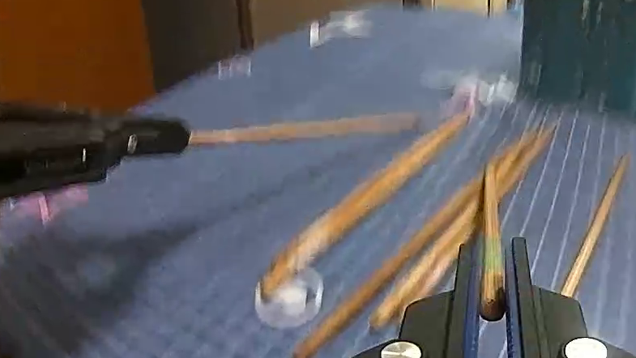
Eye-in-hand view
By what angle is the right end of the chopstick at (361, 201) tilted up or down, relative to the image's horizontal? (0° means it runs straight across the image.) 40 degrees up
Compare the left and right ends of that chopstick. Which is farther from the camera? right
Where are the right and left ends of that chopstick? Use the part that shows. (469, 112) and (255, 290)
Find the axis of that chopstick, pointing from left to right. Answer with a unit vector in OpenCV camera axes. (0.65, -0.45, 0.62)
